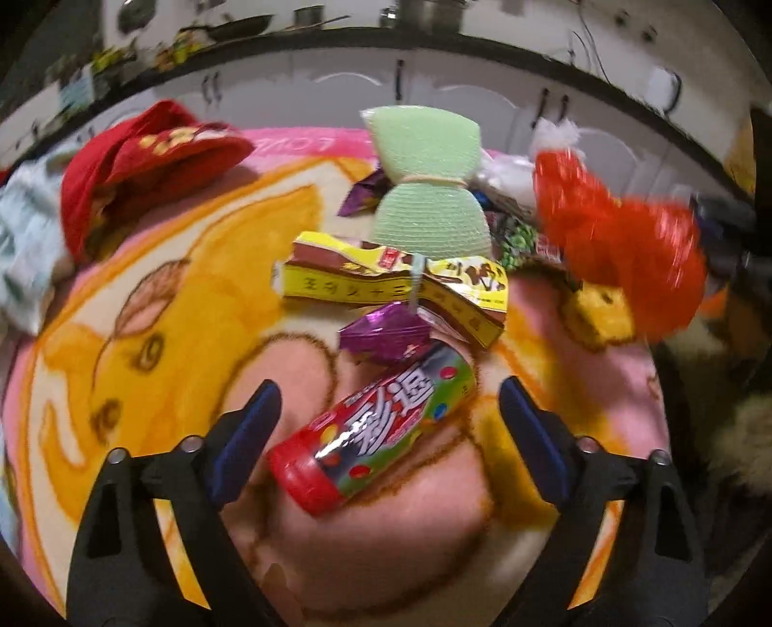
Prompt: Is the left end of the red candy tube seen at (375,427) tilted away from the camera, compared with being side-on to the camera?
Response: No

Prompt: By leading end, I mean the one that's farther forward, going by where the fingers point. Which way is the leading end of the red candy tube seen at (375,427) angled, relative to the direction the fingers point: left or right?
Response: Right

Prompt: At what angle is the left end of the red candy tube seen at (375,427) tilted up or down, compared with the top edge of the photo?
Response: Down by 38°

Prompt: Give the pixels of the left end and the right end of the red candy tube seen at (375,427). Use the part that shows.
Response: (285,492) and (460,354)

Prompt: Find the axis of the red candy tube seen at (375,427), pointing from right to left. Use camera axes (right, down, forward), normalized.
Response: x=-0.75, y=0.51, z=-0.41

